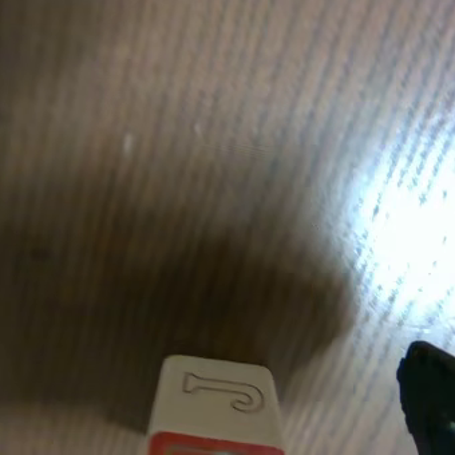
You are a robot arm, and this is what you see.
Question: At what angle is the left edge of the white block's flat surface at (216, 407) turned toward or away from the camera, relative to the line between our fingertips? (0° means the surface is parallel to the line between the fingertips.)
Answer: Toward by 3 degrees

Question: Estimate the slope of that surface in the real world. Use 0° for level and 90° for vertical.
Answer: 88 degrees

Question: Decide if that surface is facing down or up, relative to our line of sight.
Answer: Up

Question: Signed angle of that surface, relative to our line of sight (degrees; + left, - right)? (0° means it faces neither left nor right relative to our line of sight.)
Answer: -8

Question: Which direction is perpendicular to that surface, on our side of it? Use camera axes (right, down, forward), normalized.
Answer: (0.09, -0.96, -0.28)

